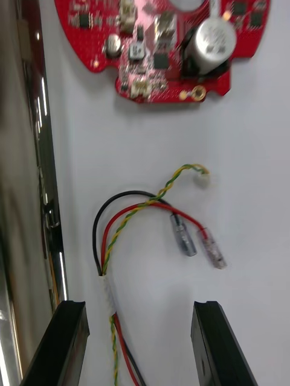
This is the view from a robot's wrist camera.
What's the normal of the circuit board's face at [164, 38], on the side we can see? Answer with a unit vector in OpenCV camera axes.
(0.14, 0.19, -0.97)
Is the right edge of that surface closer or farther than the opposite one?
farther
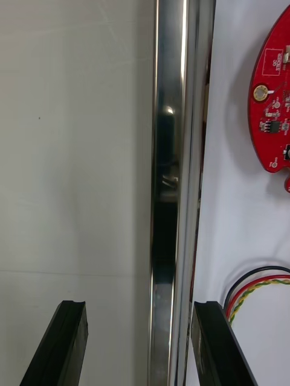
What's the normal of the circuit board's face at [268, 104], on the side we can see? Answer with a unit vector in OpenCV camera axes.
(0.07, 0.28, -0.96)
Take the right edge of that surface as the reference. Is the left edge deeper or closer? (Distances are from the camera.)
closer
